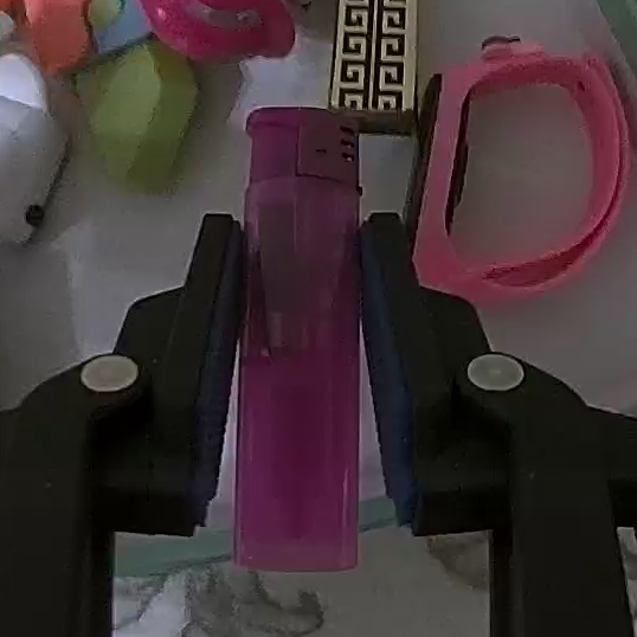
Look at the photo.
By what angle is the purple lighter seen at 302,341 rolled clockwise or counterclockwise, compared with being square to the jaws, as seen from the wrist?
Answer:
Clockwise by 1 degree.
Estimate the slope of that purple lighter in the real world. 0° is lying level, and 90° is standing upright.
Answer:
2 degrees.
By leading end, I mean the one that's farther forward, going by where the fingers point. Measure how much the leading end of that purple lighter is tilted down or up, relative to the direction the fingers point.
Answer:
Up by 47 degrees.
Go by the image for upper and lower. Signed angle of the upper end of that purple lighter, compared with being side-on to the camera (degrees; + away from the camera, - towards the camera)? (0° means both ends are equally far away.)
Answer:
5
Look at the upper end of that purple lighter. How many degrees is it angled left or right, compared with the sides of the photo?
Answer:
Right by 1 degree.
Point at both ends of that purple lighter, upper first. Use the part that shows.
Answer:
305,108 and 298,571
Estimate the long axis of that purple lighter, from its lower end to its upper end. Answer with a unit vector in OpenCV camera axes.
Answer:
[0.01, -0.99, 0.11]
